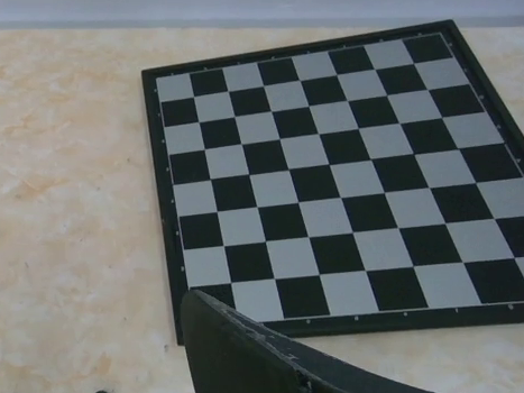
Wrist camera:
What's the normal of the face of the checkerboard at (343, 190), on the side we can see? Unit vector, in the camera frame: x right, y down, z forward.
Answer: x=0.14, y=-0.53, z=-0.84
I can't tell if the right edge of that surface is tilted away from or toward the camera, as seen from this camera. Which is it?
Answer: away
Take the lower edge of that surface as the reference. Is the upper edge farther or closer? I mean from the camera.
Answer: farther
